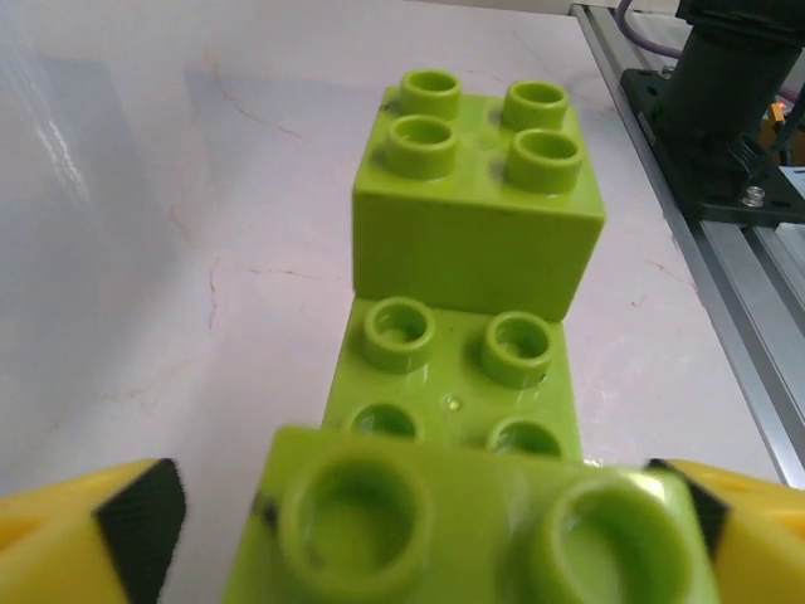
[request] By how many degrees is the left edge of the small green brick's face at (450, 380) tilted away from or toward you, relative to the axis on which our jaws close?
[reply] 4 degrees toward
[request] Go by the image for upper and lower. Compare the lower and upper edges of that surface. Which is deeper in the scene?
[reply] Upper
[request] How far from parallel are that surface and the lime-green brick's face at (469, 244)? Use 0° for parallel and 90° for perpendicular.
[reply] 82 degrees
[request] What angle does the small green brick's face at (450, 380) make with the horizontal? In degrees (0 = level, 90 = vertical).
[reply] 4 degrees
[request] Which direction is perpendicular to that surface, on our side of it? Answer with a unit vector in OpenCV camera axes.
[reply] (0.05, -0.64, -0.77)
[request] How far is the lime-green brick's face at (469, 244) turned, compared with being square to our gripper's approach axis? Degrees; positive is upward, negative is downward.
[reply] -16
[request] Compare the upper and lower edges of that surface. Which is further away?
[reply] Lower
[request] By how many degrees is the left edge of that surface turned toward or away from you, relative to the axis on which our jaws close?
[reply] 7 degrees away
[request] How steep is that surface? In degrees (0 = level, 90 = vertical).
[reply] 86 degrees
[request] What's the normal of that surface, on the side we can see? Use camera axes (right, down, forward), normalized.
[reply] (-0.13, 0.67, -0.73)
